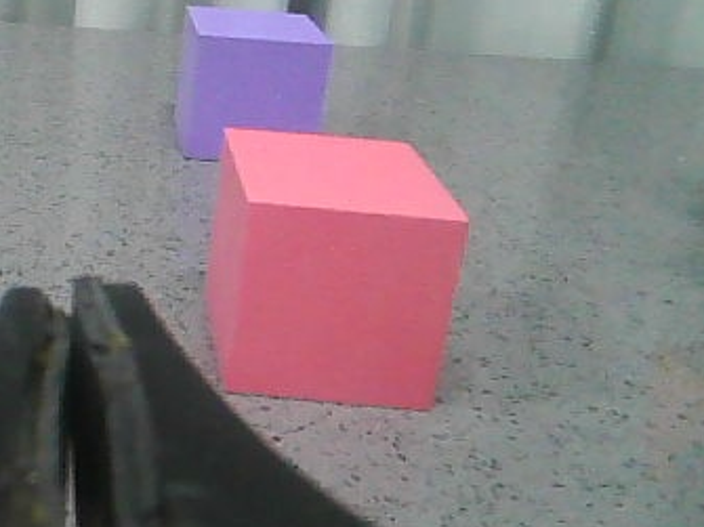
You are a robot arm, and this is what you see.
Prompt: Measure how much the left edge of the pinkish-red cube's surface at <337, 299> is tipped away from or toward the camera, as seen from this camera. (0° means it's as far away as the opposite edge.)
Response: toward by 10°

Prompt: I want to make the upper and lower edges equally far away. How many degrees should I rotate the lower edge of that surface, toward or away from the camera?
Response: turn it toward the camera by 29°

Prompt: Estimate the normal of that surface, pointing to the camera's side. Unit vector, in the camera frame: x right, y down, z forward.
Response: (0.17, 0.45, -0.87)

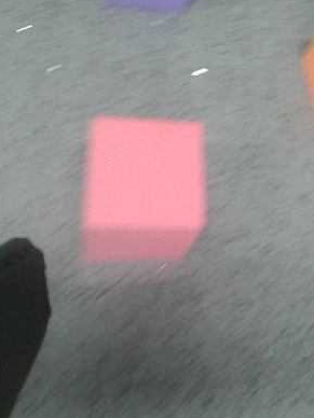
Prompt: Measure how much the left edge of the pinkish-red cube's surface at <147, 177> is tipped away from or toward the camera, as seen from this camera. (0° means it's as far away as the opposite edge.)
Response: toward by 6°

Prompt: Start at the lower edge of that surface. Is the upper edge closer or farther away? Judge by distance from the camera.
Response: farther away

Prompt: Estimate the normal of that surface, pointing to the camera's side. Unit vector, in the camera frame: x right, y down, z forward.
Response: (0.11, -0.34, -0.93)

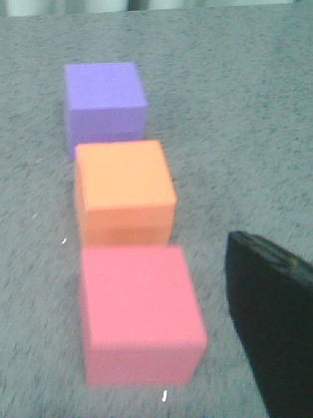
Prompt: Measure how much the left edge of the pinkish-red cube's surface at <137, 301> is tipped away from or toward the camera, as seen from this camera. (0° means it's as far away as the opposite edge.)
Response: toward by 9°

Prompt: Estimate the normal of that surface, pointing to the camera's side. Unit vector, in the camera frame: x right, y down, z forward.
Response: (0.15, -0.62, -0.77)

